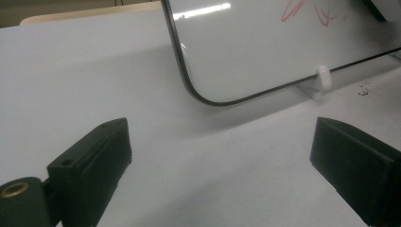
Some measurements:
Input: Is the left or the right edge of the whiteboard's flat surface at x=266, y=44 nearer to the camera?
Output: Left.
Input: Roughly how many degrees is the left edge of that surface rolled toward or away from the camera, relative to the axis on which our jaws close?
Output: Toward by 20 degrees.
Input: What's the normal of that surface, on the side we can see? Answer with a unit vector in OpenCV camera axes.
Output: [0.33, 0.06, -0.94]
